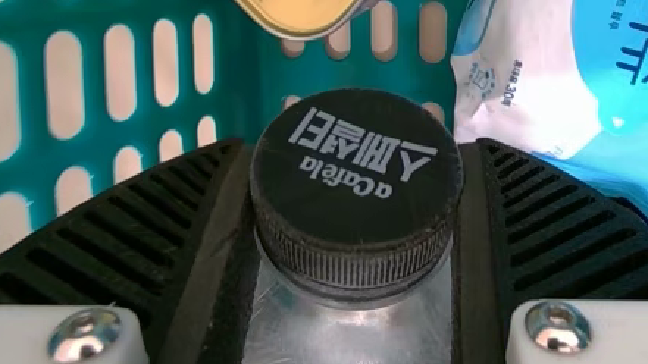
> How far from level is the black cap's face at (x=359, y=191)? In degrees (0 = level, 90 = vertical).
55°
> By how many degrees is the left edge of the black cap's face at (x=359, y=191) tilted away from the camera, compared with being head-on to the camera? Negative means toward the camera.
1
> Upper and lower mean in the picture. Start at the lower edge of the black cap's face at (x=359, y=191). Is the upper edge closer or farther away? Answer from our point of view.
Farther away
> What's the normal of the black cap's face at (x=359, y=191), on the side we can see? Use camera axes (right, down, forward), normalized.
[-0.06, -0.55, -0.83]
